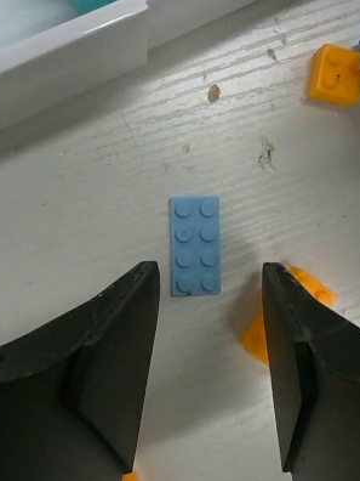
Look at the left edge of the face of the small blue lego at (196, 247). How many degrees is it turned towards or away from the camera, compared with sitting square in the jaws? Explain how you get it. Normal (right, down, forward): (0.07, 0.06, -1.00)
Line between the fingertips: (0.99, 0.00, -0.12)
Result: Towards the camera by 11 degrees
